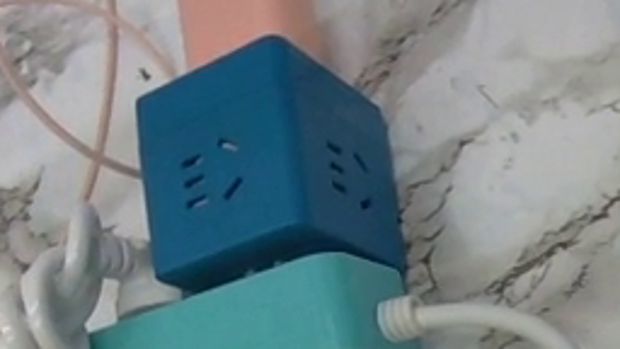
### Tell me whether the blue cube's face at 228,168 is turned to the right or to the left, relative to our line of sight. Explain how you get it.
Normal (right, down, forward): (-0.58, -0.31, -0.76)
Result: left

